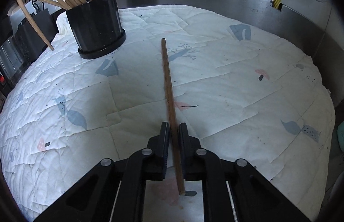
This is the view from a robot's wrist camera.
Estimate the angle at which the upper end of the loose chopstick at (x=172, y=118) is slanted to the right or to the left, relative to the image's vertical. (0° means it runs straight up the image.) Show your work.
Ends: upper (x=163, y=38); lower (x=182, y=197)
Result: 7° to the left
